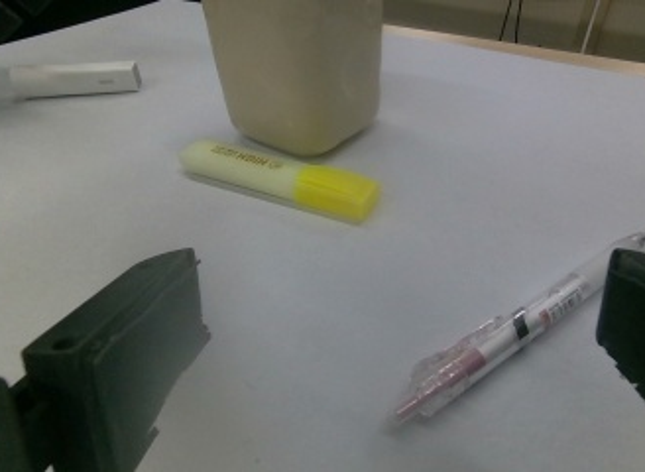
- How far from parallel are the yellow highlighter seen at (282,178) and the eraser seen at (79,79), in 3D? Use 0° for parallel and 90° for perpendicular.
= 33 degrees
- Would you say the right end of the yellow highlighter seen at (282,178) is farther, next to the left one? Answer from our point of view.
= No
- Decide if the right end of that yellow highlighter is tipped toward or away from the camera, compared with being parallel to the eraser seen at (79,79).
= Toward
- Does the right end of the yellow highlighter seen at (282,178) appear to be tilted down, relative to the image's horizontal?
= Yes
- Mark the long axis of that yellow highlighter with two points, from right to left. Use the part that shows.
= (376,203) and (180,150)
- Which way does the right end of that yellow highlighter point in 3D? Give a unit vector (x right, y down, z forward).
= [0.88, 0.27, -0.40]
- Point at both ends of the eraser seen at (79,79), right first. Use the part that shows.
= (140,76) and (11,82)
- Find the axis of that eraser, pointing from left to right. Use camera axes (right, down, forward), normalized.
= [1.00, -0.09, 0.03]
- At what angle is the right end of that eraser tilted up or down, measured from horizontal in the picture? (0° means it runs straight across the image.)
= 3 degrees up
